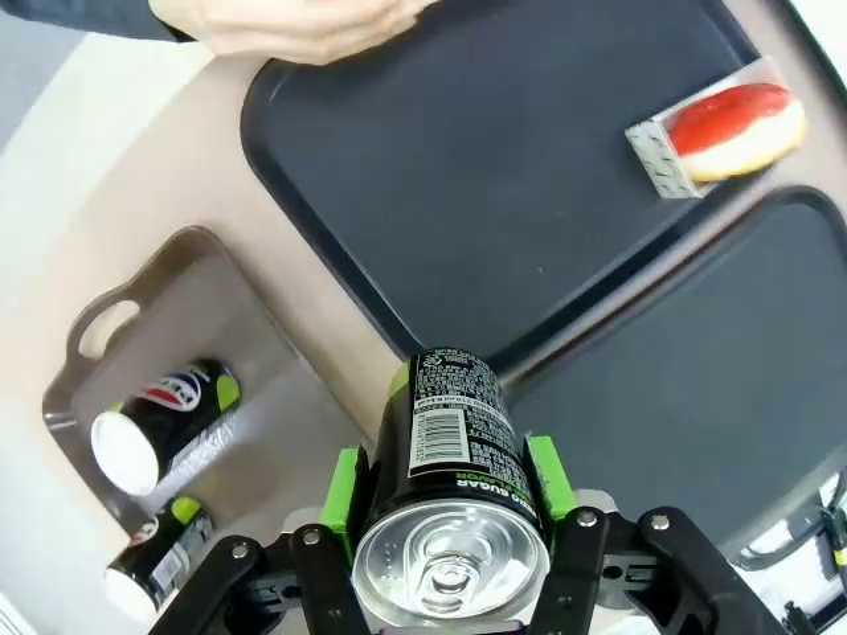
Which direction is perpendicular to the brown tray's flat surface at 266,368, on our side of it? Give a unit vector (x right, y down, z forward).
[-0.09, 0.22, -0.97]
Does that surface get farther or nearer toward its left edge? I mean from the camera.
farther
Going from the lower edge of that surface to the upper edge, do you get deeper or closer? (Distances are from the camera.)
closer
